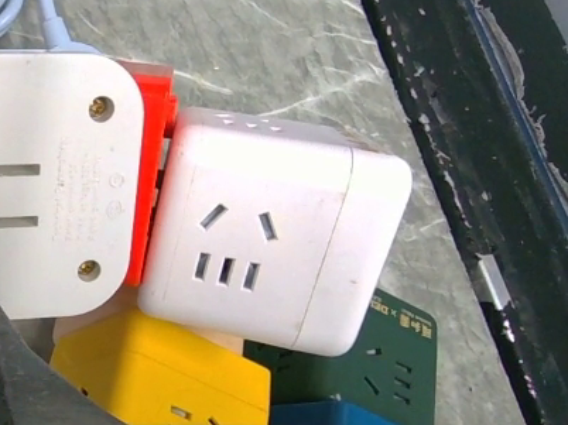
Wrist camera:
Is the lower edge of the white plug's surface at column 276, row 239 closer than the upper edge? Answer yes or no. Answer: no
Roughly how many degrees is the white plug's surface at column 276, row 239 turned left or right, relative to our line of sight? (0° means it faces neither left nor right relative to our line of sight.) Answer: 13 degrees right
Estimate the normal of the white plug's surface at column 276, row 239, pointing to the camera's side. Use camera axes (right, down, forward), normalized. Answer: x=0.22, y=0.25, z=-0.94
